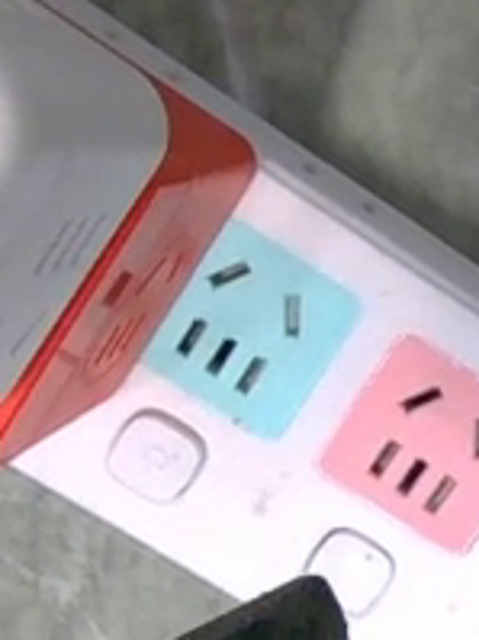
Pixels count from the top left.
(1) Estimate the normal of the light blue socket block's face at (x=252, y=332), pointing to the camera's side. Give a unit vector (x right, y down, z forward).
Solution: [-0.27, 0.18, -0.95]
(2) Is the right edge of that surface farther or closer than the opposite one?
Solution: Closer.
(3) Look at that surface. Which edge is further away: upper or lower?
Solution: Lower.
